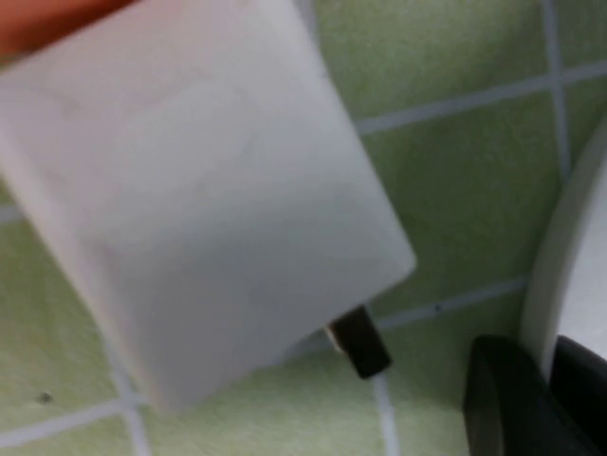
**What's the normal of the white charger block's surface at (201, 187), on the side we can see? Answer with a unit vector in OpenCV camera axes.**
(0.23, 0.11, -0.97)

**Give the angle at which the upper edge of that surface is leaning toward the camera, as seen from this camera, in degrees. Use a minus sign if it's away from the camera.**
2

